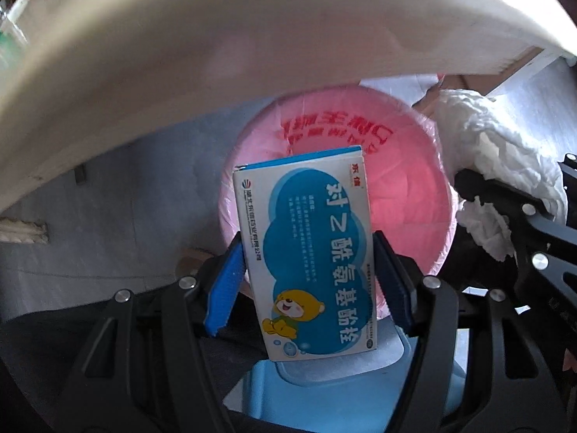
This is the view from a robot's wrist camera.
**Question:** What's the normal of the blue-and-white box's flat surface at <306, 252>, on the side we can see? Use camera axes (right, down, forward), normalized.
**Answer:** x=-0.10, y=0.11, z=-0.99

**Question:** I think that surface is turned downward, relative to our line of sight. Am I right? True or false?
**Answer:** true

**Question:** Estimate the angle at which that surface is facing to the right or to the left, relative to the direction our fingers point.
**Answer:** 1° left

